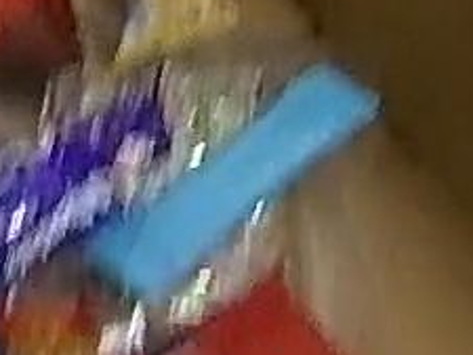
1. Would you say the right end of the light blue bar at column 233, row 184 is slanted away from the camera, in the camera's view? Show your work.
Ends: right column 358, row 75; left column 105, row 291
Axis, left to right (right, down, forward): (0.55, -0.46, 0.70)
Result: yes
